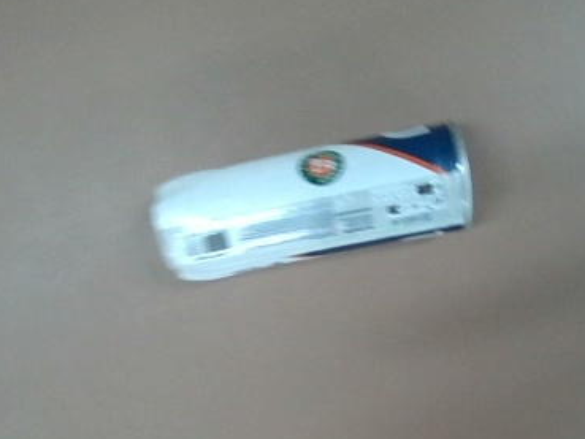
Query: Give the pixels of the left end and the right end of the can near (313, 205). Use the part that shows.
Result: (157, 239) and (470, 171)
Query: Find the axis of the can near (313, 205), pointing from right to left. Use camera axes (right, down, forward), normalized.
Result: x=-0.97, y=0.21, z=0.10
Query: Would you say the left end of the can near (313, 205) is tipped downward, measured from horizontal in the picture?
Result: Yes.
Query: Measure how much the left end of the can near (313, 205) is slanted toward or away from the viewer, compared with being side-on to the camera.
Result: Away by 4 deg.
